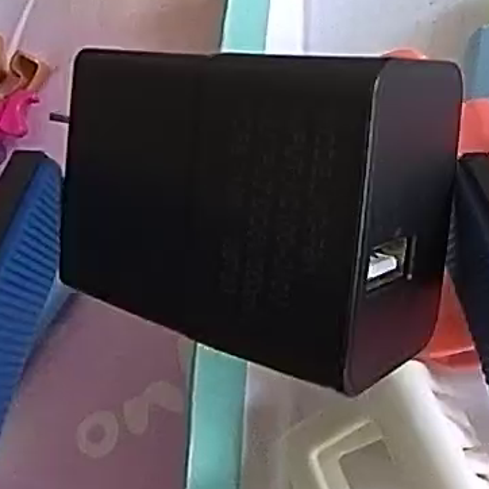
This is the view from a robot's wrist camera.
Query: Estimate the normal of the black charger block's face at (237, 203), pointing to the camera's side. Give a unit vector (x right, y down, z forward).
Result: (-0.56, 0.12, -0.82)
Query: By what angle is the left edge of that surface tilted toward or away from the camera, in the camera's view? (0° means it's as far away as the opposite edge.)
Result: 35 degrees away from the camera
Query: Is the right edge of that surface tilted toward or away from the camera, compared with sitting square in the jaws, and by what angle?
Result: 35 degrees toward the camera
